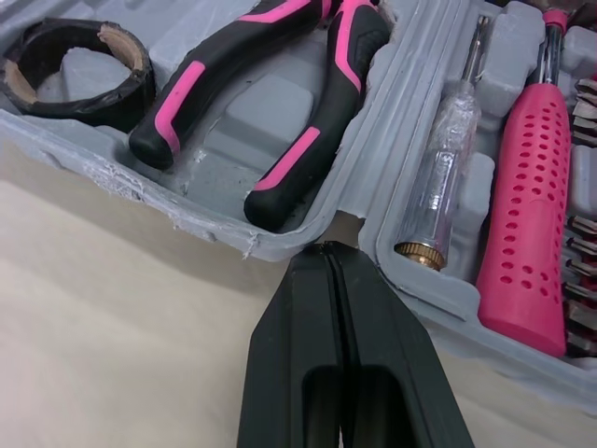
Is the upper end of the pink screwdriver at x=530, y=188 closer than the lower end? no
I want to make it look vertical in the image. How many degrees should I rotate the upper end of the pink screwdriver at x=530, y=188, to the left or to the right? turn it 7° to the left
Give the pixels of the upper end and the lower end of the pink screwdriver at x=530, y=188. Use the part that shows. x=552, y=10 and x=509, y=346
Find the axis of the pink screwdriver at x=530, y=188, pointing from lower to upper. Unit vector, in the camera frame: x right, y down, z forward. [0.39, -0.80, 0.45]
